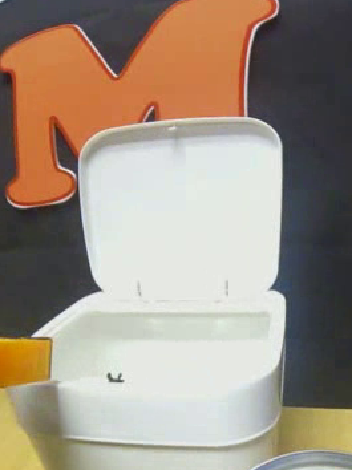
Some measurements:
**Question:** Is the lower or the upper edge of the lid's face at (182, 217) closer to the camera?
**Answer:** upper

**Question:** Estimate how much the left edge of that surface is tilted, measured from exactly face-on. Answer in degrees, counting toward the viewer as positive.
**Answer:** -16

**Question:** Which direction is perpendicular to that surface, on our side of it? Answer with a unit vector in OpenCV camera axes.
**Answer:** [-0.27, 0.30, -0.91]

